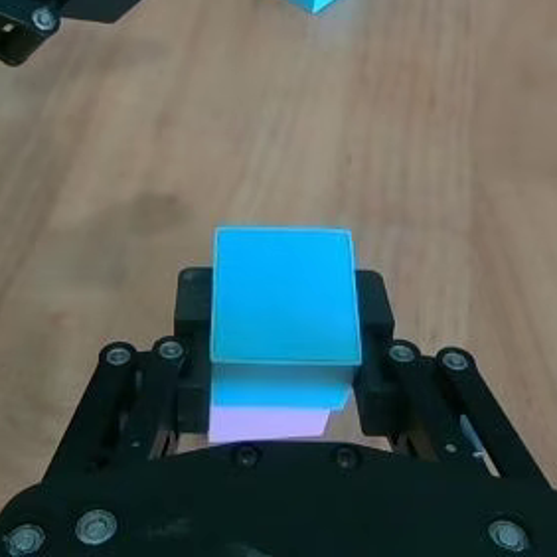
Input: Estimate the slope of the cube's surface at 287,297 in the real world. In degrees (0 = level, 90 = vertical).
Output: 4 degrees
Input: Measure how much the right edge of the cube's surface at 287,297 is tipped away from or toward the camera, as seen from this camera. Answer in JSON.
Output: {"direction": "away", "degrees": 4}
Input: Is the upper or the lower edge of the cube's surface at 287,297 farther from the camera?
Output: upper
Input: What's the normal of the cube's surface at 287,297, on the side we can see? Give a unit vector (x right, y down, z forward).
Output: (0.06, -0.45, -0.89)
